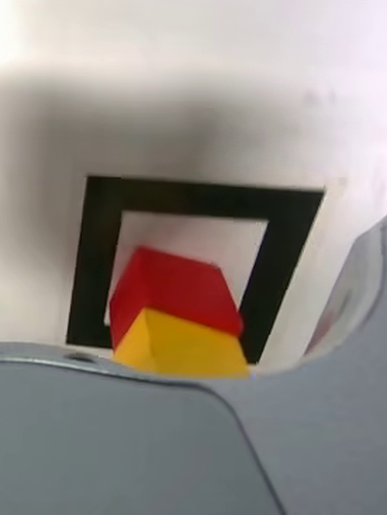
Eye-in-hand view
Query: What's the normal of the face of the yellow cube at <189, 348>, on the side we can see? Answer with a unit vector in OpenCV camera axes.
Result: x=0.42, y=-0.67, z=-0.60
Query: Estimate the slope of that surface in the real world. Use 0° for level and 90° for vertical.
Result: 82°
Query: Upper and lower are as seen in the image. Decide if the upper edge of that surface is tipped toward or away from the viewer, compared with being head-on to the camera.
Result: Away
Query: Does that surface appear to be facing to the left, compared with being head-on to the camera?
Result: No
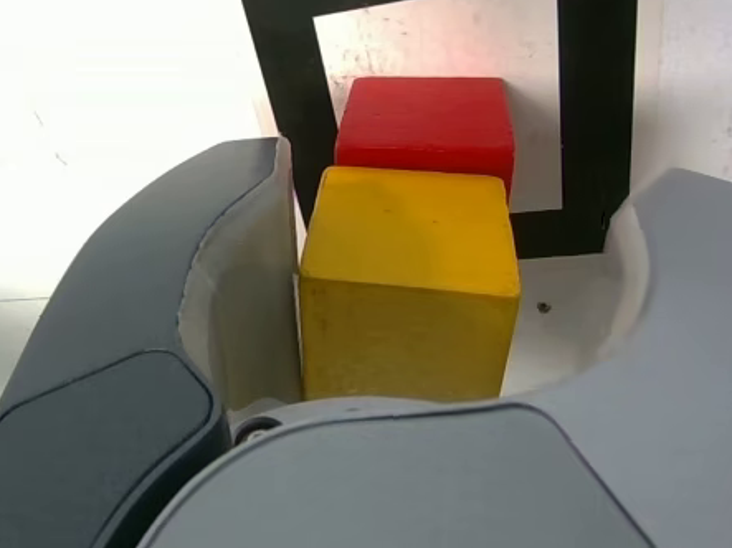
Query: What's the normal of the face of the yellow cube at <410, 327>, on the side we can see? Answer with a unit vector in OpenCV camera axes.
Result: x=-0.10, y=0.57, z=-0.82
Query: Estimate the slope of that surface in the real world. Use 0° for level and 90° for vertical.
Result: 5°
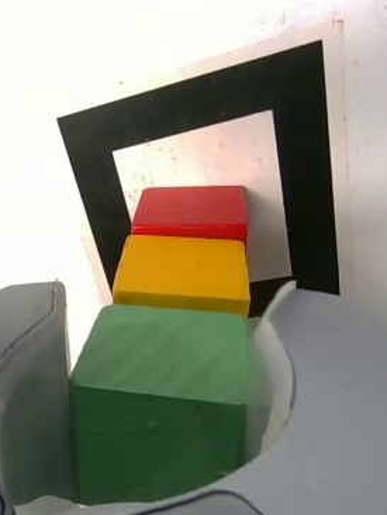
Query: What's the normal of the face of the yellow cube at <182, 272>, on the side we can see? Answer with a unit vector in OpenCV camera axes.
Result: x=0.04, y=-0.87, z=-0.49
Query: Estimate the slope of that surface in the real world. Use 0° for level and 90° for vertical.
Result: 87°
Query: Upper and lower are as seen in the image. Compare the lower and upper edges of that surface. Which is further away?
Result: Upper
